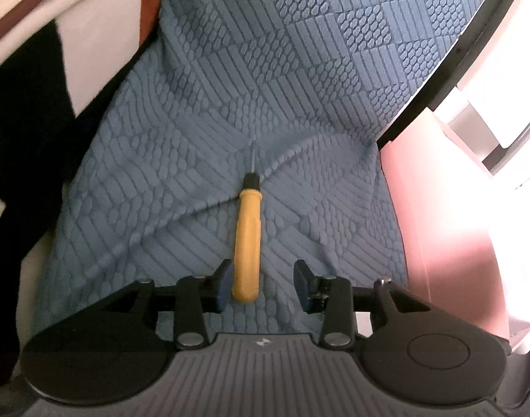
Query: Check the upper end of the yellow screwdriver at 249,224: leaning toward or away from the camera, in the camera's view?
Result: away
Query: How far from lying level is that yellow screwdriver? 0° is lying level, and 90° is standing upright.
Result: 6 degrees
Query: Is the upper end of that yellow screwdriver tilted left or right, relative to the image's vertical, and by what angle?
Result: right by 3 degrees
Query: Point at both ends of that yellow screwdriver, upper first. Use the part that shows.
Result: 253,146 and 246,303
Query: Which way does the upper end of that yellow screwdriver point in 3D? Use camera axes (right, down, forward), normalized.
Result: [0.00, -0.80, 0.60]
